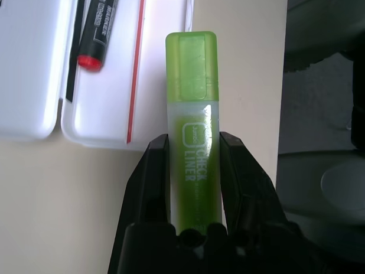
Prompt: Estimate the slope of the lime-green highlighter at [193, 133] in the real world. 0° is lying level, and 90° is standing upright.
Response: 7°

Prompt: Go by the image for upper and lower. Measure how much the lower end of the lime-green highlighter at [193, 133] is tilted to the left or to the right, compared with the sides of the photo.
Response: right by 3°

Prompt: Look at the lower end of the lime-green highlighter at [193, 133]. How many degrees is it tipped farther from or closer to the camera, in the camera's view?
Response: farther by 2°

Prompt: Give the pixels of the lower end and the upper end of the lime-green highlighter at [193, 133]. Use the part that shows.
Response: [198, 234] and [188, 32]

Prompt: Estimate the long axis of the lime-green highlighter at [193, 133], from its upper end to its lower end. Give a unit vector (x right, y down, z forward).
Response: x=0.05, y=1.00, z=0.04

